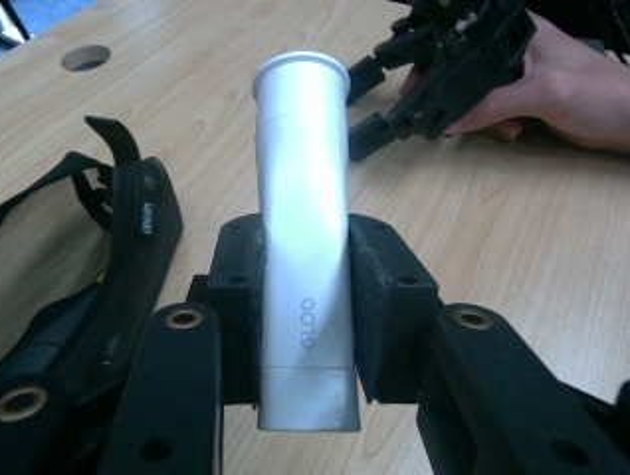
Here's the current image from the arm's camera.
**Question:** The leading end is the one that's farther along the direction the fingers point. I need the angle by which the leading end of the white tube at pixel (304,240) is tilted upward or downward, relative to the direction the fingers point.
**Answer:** 52° up

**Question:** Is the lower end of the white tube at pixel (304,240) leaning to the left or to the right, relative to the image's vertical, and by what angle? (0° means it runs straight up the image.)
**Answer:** 3° right

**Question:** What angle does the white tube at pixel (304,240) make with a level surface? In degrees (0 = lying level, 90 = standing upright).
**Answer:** 17°

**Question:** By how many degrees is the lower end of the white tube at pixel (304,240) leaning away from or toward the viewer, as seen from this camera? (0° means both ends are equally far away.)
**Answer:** 23° toward

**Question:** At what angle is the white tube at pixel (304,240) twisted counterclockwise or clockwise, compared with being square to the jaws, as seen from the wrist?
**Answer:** 1° CCW

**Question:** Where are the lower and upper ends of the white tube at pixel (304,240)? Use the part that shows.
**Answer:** (313,431) and (294,52)

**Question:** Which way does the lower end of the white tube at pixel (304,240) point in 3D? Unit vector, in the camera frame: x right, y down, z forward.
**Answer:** (0.06, 0.94, -0.34)

